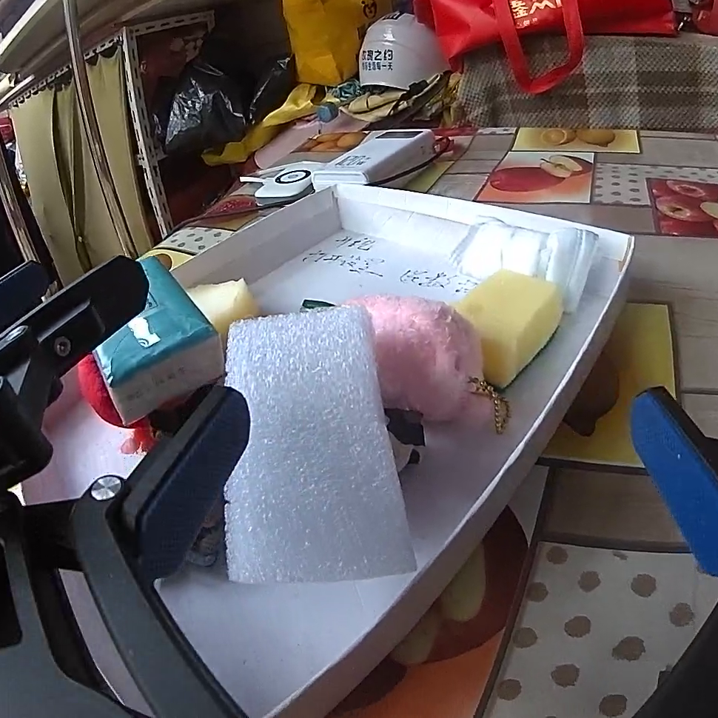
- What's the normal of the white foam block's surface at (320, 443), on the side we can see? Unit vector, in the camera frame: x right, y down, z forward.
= (-0.10, -0.49, -0.87)
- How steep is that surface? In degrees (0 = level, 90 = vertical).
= 20 degrees
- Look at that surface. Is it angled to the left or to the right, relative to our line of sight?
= Left
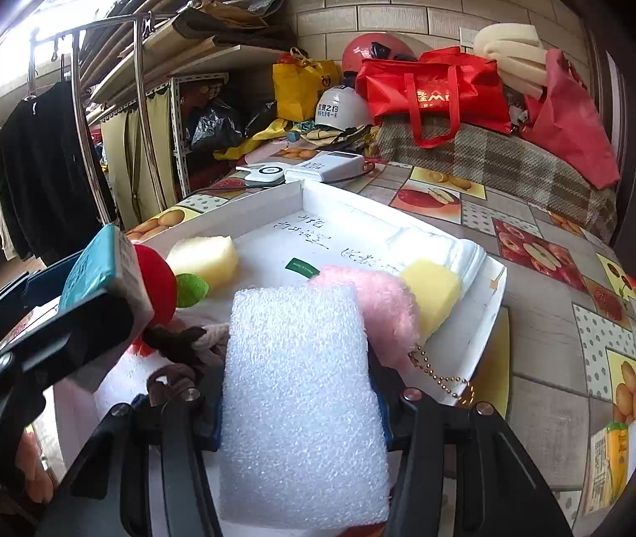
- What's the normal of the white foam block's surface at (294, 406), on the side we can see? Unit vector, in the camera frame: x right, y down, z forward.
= (0.00, -0.75, -0.66)
